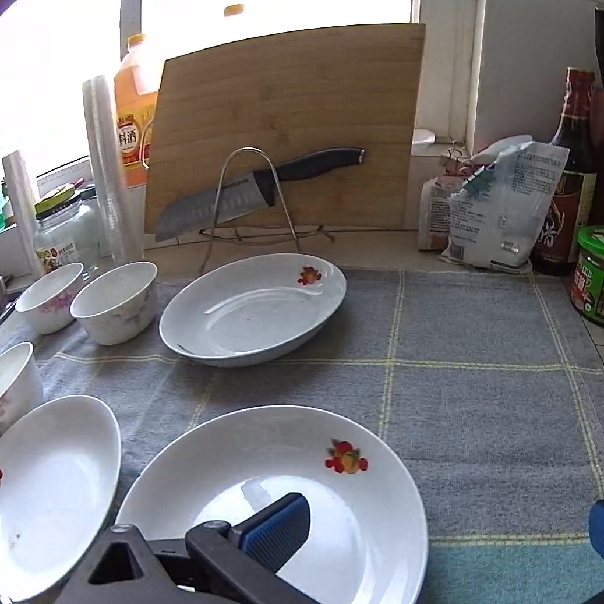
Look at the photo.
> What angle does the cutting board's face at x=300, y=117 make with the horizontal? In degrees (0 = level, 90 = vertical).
69 degrees
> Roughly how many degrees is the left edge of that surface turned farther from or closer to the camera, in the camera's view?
22 degrees farther
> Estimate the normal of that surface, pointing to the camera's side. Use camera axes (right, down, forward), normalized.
(-0.35, 0.17, -0.92)
